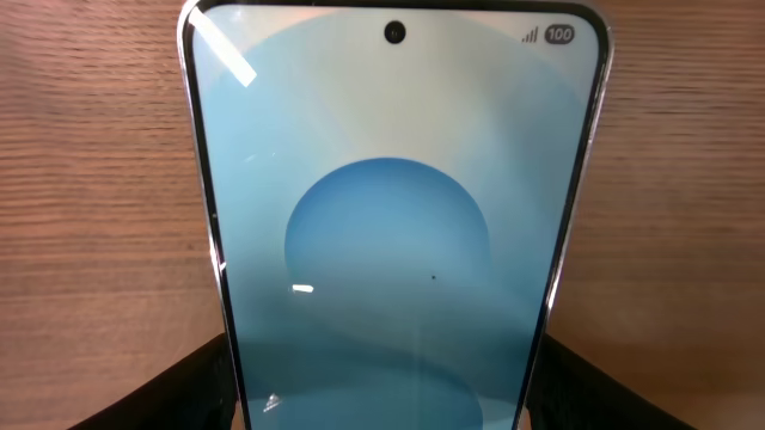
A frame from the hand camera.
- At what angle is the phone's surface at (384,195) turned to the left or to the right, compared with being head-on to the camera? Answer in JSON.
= {"direction": "right", "degrees": 1}
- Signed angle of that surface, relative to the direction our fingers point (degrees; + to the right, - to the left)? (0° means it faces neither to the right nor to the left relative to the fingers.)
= 1
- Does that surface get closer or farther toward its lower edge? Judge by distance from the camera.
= farther
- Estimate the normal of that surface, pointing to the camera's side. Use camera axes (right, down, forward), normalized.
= x=0.01, y=0.33, z=-0.94
